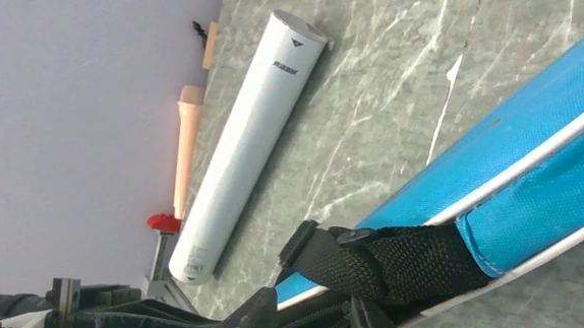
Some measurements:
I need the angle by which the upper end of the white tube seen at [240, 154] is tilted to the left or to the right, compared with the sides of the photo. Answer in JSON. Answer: {"direction": "right", "degrees": 23}
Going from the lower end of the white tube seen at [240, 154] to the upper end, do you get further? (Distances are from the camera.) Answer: Nope
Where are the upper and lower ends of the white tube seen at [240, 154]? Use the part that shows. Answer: [299, 18] and [185, 282]
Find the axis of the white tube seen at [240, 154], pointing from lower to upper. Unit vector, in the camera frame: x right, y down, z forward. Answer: (0.41, -0.78, -0.47)
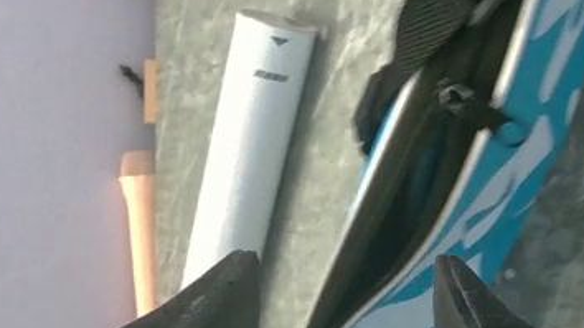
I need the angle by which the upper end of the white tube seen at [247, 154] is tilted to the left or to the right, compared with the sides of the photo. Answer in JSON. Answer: {"direction": "right", "degrees": 15}
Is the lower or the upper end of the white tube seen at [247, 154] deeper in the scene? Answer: Lower
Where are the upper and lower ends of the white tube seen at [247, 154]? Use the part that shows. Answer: [283, 18] and [211, 290]
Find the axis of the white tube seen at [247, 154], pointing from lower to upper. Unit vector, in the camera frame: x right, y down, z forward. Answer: (0.26, -0.90, -0.35)
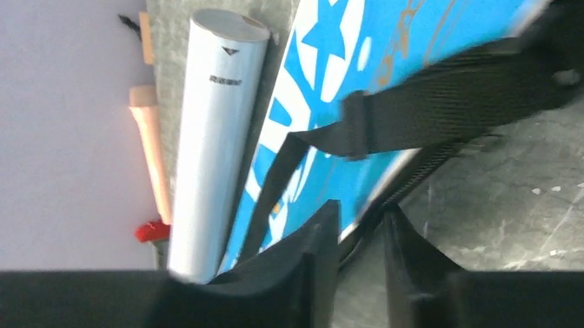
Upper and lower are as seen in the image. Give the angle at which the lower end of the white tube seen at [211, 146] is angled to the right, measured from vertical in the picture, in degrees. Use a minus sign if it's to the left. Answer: -9
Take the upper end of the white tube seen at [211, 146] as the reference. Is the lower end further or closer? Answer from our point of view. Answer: Further
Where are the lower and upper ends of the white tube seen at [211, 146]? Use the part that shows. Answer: [189, 283] and [233, 12]
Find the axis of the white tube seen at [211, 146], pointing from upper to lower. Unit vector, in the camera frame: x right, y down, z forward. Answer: (-0.24, 0.75, 0.62)
